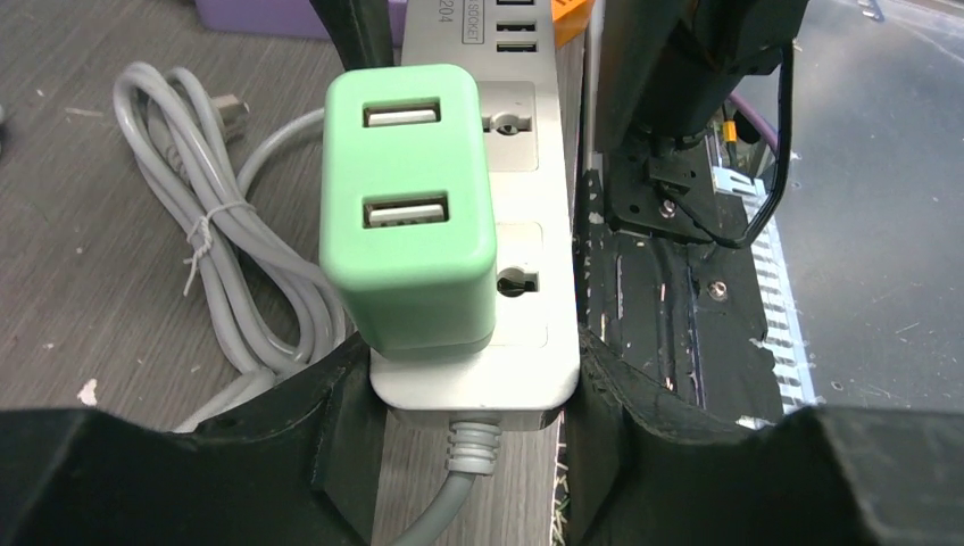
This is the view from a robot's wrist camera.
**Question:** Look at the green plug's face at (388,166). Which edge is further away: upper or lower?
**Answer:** the upper edge

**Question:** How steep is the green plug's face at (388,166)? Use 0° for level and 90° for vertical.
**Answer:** 13 degrees

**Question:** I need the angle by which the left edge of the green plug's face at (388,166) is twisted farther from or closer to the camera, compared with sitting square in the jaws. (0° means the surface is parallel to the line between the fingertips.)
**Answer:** closer to the camera by 1 degree

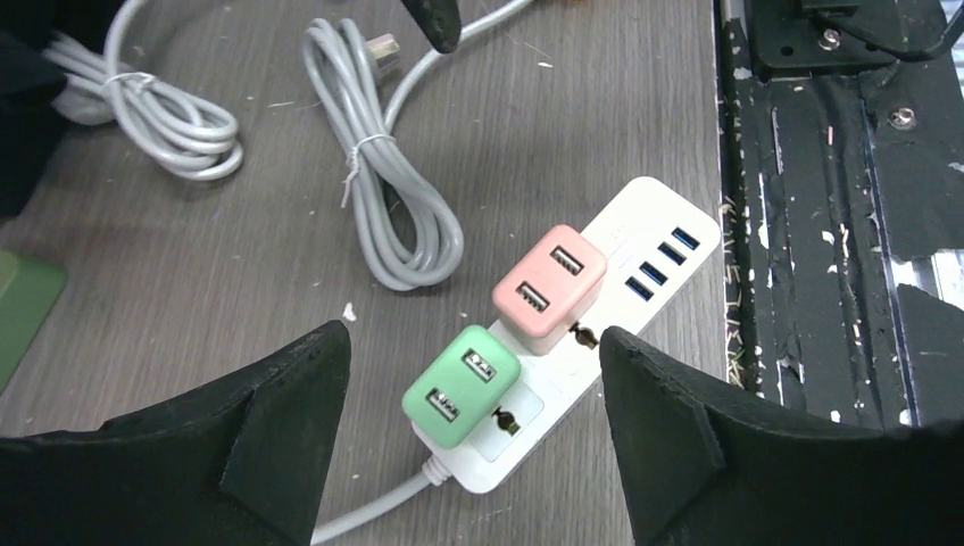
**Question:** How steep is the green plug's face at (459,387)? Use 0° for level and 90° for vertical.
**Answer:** 5 degrees

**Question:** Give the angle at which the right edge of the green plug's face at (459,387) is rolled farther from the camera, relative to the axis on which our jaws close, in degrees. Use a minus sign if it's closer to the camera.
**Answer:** -6

